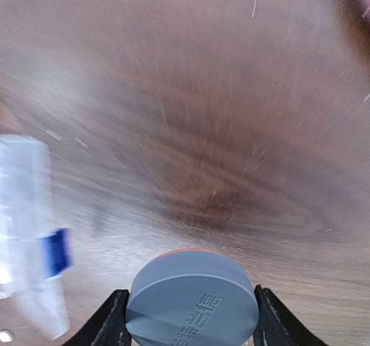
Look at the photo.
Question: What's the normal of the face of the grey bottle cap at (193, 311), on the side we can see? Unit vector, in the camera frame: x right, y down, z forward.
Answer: (0.04, 0.15, -0.99)

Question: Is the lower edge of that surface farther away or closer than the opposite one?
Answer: Farther away.

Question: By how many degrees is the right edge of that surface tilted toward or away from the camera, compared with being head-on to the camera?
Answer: 5° away.

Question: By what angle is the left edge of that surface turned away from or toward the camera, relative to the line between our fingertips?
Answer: 4° toward.

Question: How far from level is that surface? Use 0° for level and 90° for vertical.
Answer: 5°.

